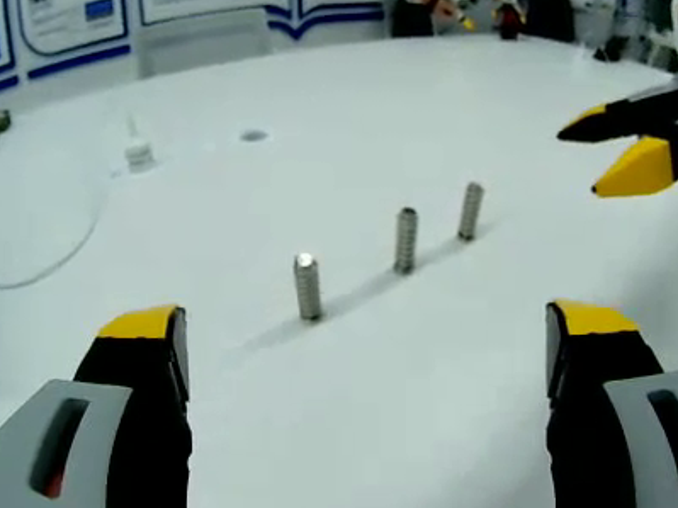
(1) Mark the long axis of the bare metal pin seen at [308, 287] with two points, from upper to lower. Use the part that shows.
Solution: [304, 253] and [312, 320]
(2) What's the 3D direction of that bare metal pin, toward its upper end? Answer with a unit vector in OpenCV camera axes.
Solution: (-0.02, -0.73, -0.68)
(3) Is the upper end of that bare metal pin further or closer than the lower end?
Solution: Closer
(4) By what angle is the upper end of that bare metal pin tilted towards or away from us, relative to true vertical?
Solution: Towards us by 1 degree
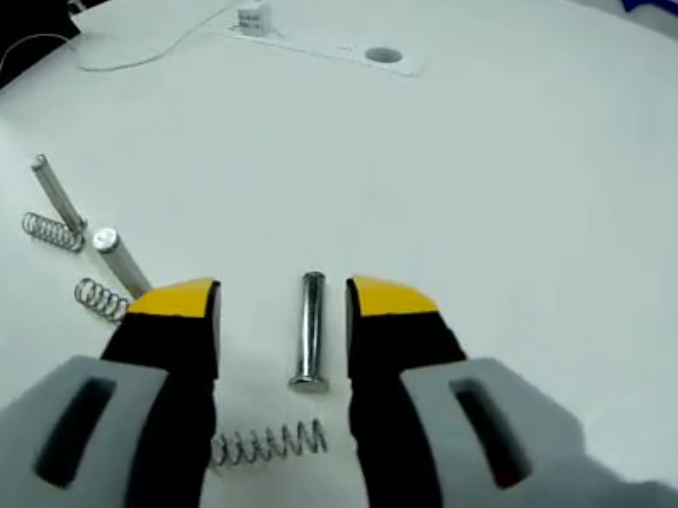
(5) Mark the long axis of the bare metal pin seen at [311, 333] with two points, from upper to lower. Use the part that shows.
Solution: [314, 272] and [307, 393]
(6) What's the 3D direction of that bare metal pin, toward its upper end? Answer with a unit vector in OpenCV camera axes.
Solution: (-0.03, -0.78, 0.62)
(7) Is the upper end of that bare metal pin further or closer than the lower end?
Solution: Further
